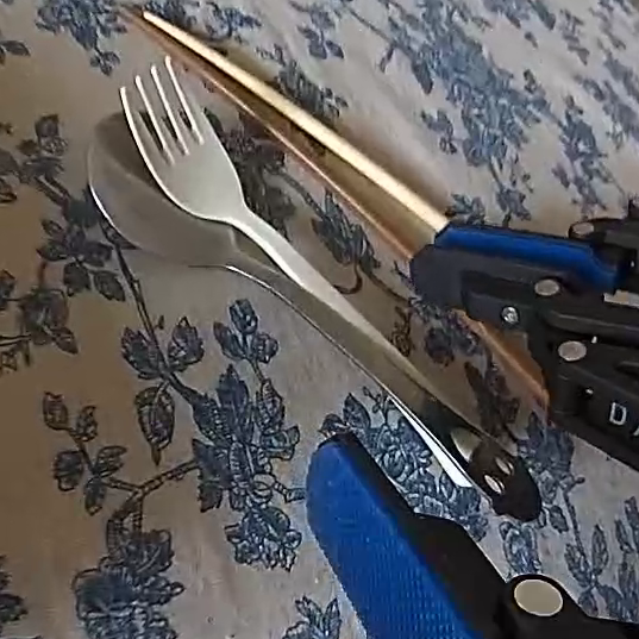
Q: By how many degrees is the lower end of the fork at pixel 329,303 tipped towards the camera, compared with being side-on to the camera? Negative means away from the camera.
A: 4
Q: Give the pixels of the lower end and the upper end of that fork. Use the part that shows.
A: 525,521 and 114,96
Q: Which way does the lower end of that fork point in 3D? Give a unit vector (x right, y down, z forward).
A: (0.70, 0.71, -0.06)
